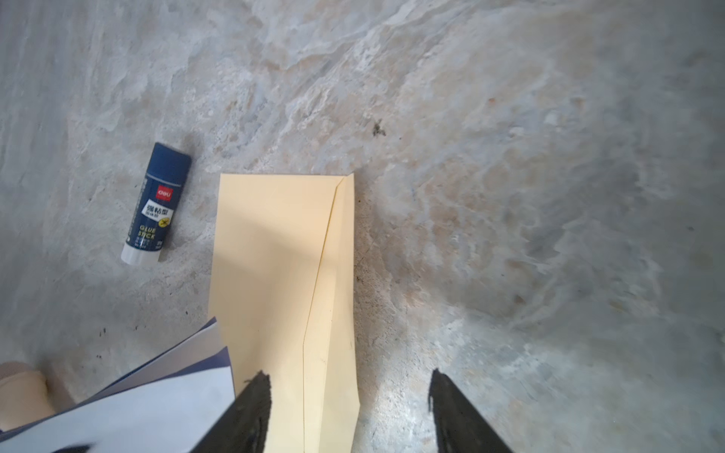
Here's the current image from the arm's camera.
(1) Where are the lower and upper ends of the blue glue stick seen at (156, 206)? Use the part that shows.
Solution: (137, 265) and (174, 149)
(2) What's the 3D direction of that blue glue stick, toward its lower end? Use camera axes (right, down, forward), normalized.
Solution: [-0.42, 0.91, 0.05]
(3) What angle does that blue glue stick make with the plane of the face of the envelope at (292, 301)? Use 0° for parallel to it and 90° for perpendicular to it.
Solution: 0 degrees
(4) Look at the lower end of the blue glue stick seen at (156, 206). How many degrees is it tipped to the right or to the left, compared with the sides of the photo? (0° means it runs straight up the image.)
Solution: left by 18 degrees
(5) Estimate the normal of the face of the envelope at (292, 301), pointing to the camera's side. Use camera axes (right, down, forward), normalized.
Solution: [-0.30, -0.08, -0.95]
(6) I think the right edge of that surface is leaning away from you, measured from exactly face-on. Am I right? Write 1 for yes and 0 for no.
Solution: 0
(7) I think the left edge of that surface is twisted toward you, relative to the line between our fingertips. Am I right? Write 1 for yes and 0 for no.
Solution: 0
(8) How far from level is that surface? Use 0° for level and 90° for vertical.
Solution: 0 degrees
